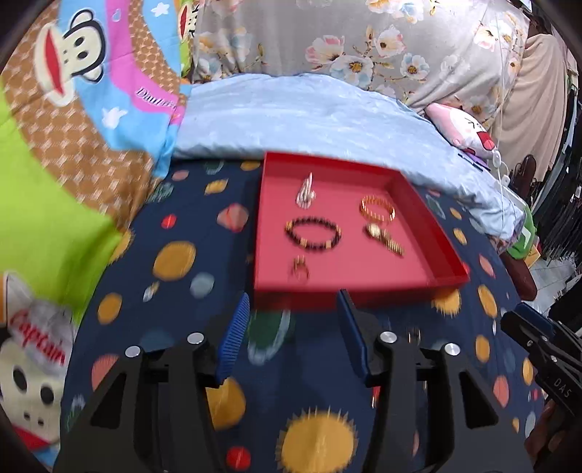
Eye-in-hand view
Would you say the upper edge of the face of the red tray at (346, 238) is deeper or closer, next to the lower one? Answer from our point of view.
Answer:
deeper
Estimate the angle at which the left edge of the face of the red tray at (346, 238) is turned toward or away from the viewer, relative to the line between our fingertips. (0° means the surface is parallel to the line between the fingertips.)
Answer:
7° toward
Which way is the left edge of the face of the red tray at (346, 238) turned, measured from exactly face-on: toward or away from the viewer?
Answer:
toward
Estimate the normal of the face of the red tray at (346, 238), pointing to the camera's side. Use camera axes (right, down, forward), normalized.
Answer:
(0.13, -0.68, -0.72)
